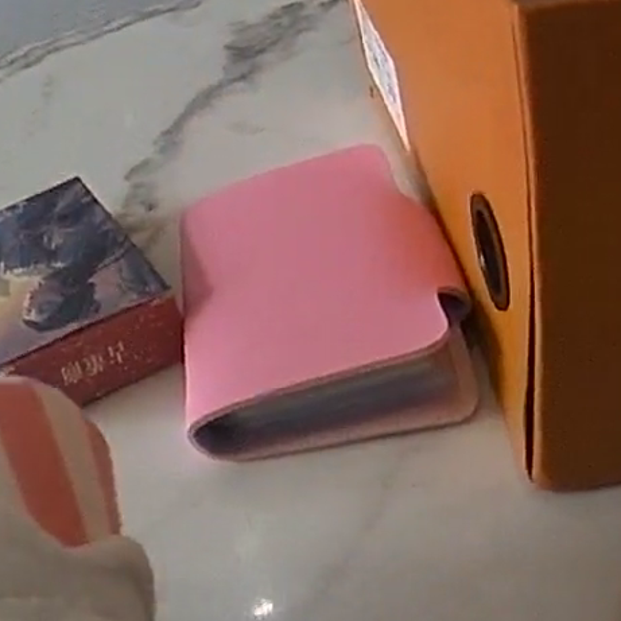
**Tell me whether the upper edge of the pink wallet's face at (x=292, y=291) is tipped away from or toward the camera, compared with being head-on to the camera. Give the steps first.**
Normal (right, down, forward): (-0.27, -0.74, -0.61)
Result: away

